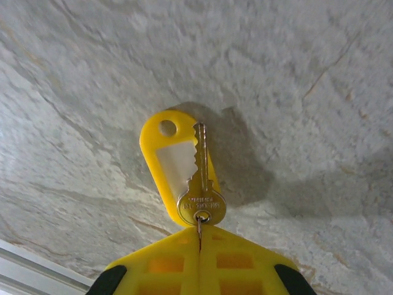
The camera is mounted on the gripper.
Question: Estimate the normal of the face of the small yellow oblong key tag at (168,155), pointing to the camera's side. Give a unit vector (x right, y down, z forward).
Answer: (-0.09, 0.40, -0.91)

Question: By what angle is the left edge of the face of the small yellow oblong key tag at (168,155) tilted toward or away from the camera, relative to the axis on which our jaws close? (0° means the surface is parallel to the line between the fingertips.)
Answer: 5 deg away

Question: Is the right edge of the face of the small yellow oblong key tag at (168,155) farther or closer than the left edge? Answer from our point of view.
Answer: closer

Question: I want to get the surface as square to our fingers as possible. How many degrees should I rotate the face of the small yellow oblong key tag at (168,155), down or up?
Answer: turn it 2 deg down

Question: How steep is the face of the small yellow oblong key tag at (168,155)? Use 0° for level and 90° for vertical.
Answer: 7 deg

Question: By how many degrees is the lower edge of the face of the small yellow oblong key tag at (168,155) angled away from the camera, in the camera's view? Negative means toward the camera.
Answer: 26

